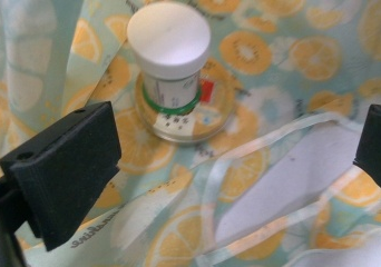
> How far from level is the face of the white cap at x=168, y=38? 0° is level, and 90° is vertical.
2°
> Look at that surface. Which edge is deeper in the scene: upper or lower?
Upper
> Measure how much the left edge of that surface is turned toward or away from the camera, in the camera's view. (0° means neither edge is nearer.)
0°
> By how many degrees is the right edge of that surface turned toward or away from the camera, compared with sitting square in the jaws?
Away by 10°
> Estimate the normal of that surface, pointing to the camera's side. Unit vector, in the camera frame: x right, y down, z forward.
x=0.06, y=-0.36, z=-0.93
